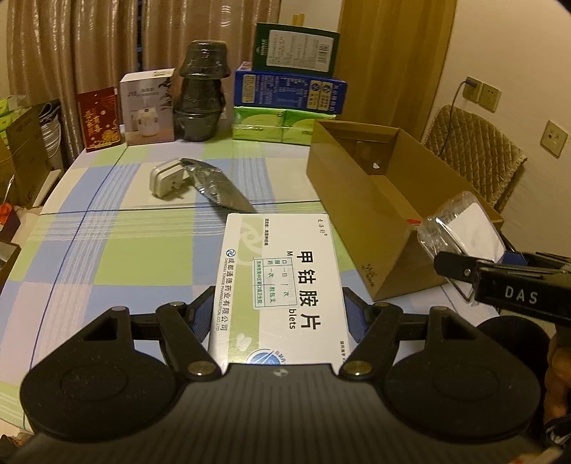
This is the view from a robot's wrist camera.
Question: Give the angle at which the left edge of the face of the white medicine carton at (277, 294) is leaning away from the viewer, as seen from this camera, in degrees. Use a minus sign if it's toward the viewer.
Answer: -1

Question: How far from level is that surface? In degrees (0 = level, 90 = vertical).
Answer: 7 degrees

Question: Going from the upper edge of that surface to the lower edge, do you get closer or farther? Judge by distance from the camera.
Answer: Closer

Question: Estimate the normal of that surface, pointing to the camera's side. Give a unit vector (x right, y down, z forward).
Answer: [0.04, -0.68, -0.73]

